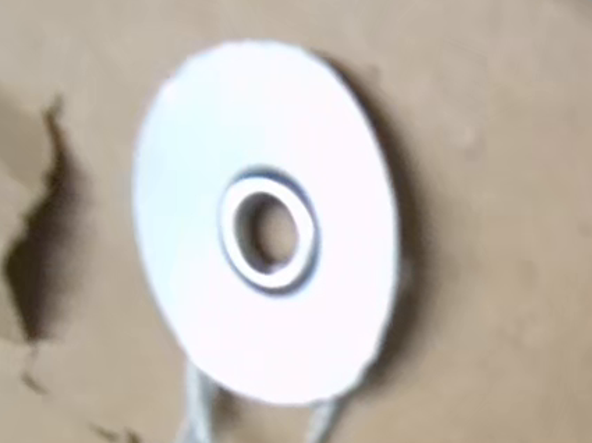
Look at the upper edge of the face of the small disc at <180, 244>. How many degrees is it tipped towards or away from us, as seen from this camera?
Towards us by 6 degrees

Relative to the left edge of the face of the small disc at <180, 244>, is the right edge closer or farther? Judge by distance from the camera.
Closer

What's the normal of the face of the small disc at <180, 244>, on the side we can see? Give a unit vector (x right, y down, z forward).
(-0.59, 0.04, -0.81)

